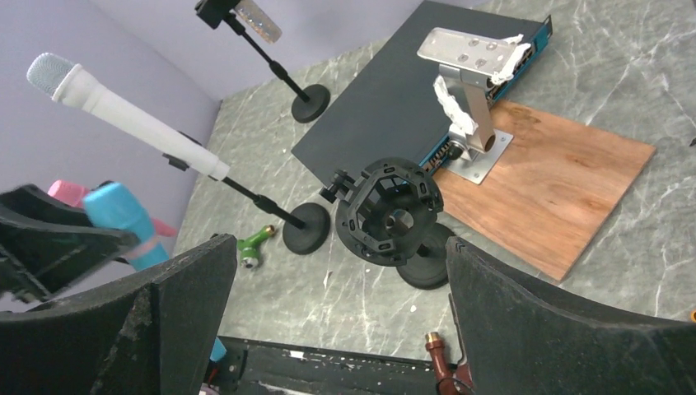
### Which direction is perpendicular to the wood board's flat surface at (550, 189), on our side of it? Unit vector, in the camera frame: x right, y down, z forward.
(-0.51, -0.41, -0.76)

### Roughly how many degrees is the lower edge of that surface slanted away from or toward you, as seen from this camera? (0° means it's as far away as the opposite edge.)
25° toward me

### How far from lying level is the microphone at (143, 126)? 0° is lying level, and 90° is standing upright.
76°

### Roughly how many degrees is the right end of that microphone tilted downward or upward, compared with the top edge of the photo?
30° downward

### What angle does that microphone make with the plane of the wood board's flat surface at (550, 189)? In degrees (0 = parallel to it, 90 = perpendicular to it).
76°

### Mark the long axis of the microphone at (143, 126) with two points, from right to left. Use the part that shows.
(227, 174) and (32, 63)

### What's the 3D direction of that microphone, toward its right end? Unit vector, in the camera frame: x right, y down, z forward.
(0.67, 0.45, 0.59)

